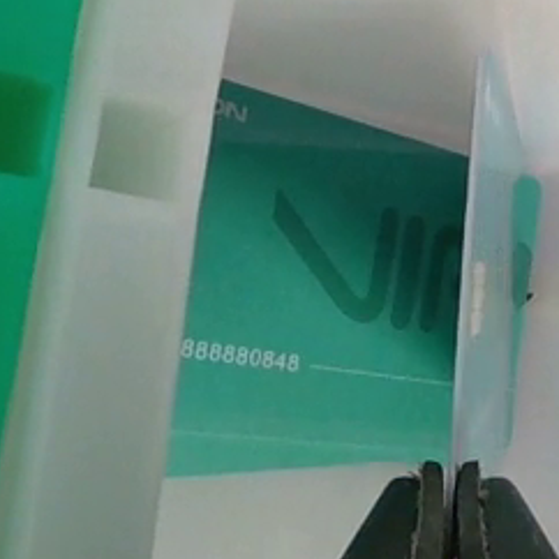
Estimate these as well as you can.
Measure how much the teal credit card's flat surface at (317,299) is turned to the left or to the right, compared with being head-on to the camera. 30 degrees right
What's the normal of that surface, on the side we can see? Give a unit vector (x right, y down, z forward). (0.46, 0.07, -0.89)
